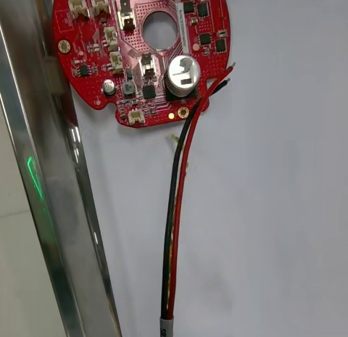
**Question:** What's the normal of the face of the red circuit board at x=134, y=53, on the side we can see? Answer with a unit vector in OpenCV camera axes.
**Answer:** [0.11, -0.01, -0.99]

